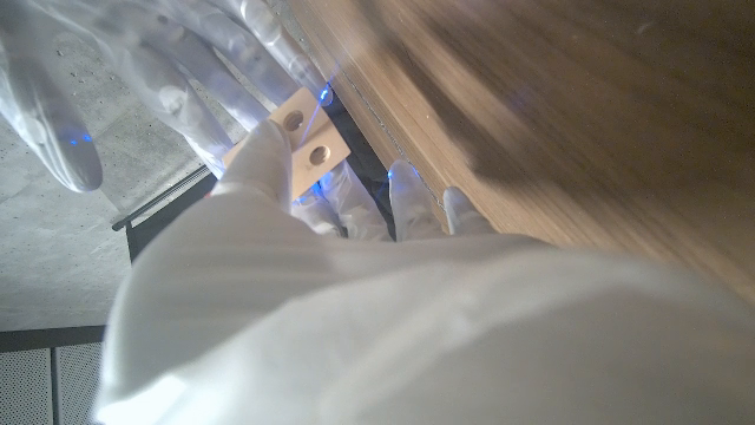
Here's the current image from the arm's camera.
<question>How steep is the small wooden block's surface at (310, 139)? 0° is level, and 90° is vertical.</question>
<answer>87 deg.</answer>
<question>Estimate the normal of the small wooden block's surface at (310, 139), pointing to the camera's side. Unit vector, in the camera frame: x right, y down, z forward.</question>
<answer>(0.18, 0.19, -0.96)</answer>
